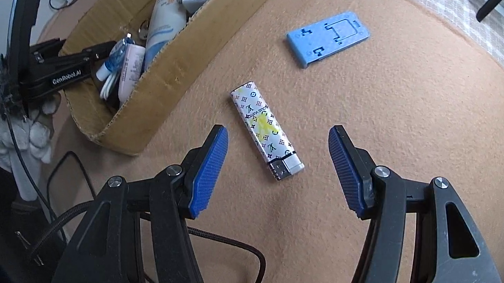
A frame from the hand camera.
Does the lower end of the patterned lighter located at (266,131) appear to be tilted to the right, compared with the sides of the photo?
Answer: yes
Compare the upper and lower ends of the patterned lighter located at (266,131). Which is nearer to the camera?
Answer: lower
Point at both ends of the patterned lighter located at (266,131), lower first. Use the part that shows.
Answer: (291,175) and (242,85)
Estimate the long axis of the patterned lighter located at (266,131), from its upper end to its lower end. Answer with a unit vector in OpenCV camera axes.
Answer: x=0.44, y=0.87, z=-0.21
